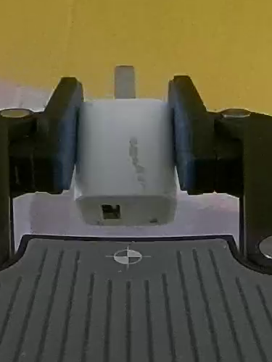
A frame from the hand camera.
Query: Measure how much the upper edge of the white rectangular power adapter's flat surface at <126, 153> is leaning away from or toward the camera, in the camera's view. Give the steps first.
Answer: Normal (right, down, forward): [-0.03, -0.09, -1.00]
Result: 8 deg away from the camera
